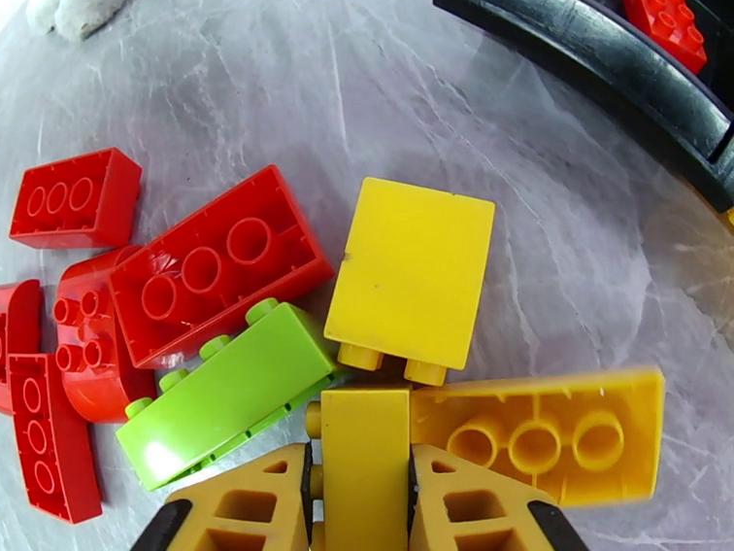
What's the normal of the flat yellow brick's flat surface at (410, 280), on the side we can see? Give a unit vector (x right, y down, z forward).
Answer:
x=-0.12, y=-0.19, z=-0.98
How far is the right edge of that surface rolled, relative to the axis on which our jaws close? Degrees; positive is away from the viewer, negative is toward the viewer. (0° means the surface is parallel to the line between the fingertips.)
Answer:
-8
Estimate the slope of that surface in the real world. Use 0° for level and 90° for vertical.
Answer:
0 degrees
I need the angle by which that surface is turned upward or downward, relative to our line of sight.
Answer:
Up by 10 degrees
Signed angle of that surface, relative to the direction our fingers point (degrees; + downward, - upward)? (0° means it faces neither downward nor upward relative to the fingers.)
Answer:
-40
